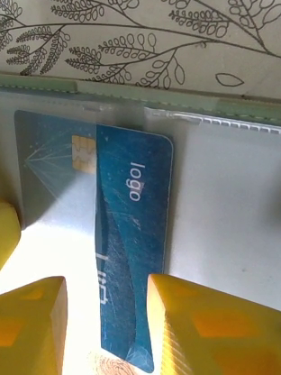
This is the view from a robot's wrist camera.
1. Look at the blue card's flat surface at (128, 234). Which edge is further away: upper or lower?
lower
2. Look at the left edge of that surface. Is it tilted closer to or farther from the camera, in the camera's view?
farther
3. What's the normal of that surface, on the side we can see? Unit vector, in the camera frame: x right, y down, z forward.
x=-0.44, y=0.39, z=-0.81
